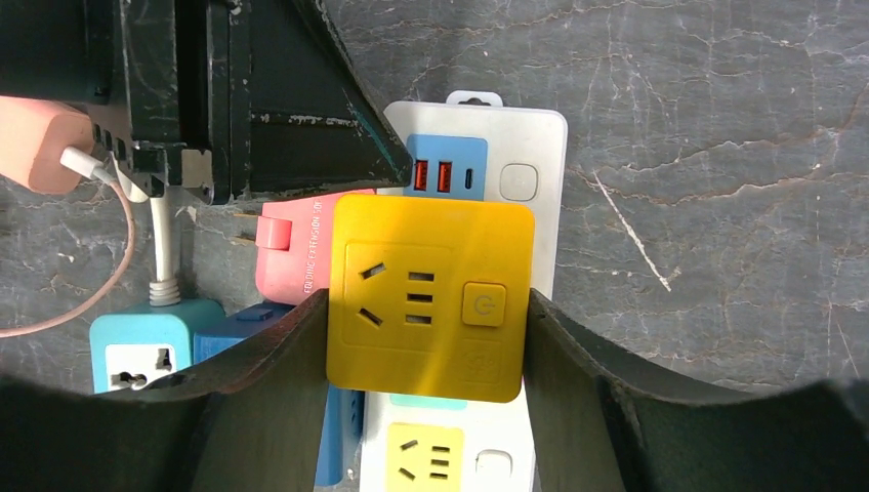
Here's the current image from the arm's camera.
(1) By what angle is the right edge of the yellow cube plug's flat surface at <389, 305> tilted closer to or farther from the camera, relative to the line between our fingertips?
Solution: Closer to the camera by 4 degrees
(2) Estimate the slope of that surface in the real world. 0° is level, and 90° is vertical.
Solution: 3 degrees
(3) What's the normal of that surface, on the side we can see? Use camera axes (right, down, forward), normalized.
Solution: [-0.07, 0.02, -1.00]
